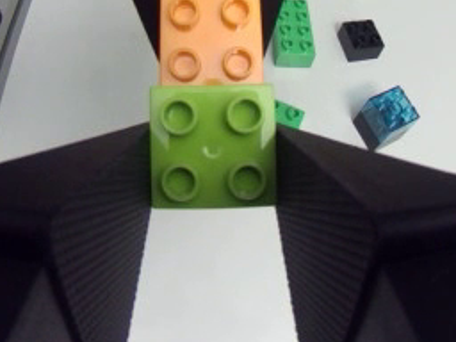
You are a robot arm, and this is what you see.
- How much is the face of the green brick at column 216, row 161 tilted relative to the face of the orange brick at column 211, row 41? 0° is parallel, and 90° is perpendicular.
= 5 deg
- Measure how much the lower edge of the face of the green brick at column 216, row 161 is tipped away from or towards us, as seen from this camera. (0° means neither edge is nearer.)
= away from us by 8 deg
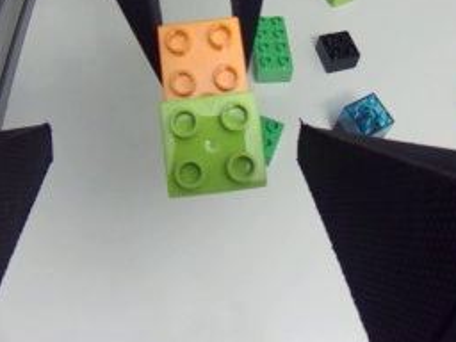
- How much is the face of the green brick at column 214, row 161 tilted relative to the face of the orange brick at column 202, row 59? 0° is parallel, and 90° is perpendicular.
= 2 deg
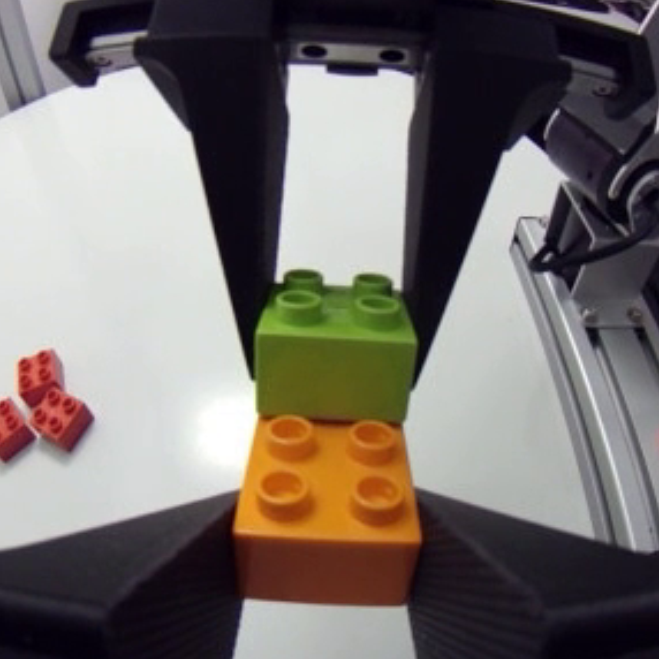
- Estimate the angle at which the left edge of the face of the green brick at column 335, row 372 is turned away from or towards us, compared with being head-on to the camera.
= away from us by 1 deg
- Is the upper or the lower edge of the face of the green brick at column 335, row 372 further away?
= the lower edge
